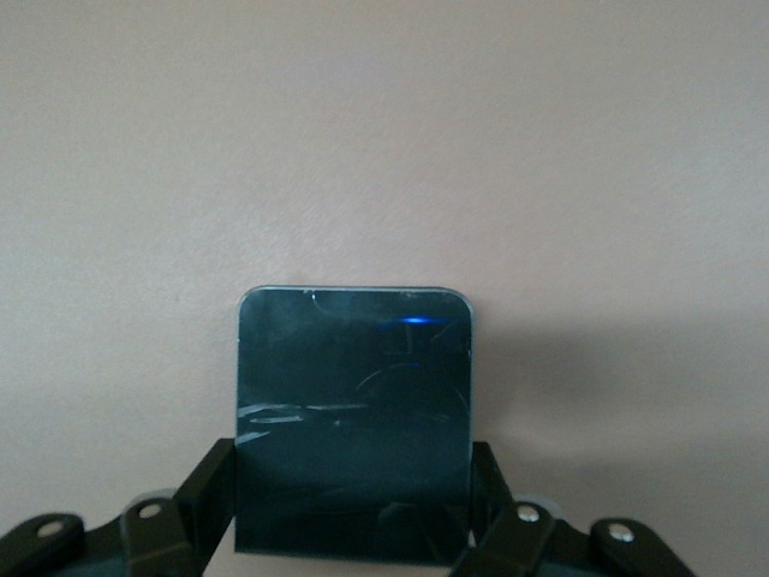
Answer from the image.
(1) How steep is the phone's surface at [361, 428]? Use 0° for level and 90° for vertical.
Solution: 2°
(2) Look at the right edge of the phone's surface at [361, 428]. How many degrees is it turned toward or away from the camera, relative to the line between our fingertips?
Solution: toward the camera by 4°
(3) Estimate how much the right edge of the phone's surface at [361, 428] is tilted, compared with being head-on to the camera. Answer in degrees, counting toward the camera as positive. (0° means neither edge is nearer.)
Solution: 7
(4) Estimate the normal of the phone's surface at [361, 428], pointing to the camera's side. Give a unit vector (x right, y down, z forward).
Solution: (-0.07, -0.07, -1.00)
